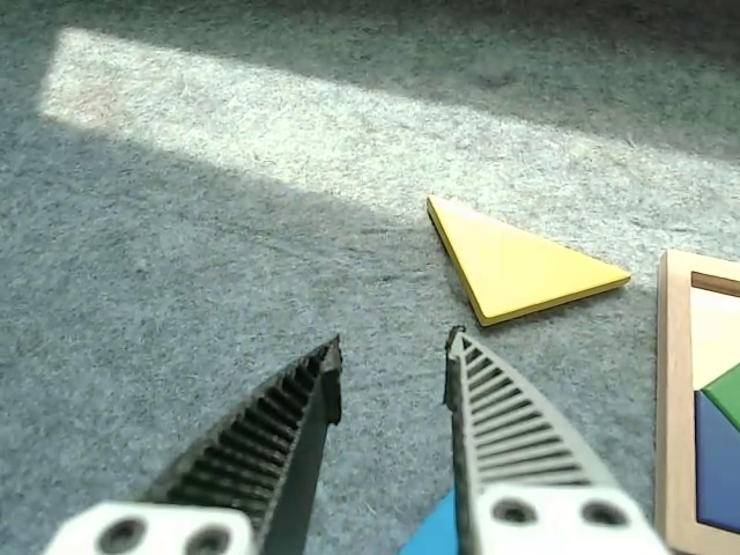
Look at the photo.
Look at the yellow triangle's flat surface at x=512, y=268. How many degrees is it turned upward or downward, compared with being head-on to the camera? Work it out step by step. Normal (right, down, forward): x=0.00, y=-0.49, z=-0.87
Result: Up by 31°
